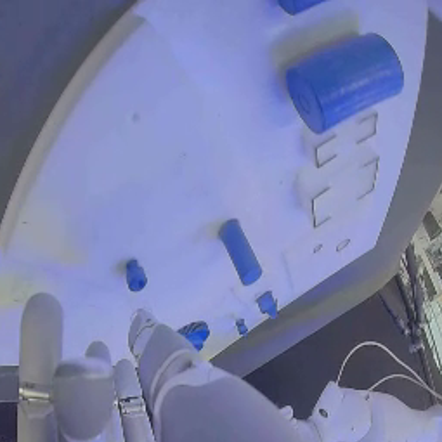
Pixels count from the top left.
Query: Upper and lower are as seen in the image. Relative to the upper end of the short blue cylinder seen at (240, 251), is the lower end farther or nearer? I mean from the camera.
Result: nearer
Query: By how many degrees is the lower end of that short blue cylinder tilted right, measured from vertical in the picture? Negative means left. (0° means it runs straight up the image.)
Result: 25
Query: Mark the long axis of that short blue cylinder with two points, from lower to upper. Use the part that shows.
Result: (253, 281) and (225, 222)
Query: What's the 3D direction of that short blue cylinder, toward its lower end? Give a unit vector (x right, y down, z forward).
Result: (0.40, 0.68, -0.61)
